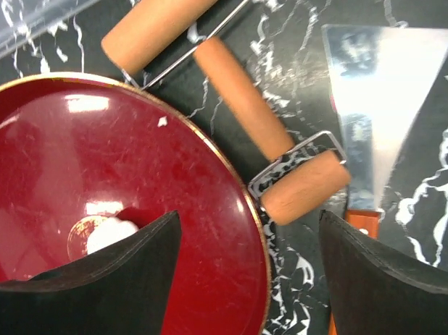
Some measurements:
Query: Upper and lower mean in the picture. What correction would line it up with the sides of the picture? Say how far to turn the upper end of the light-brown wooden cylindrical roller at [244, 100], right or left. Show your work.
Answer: Ends: upper [203, 42]; lower [283, 154]
Result: Turn it right by 36 deg
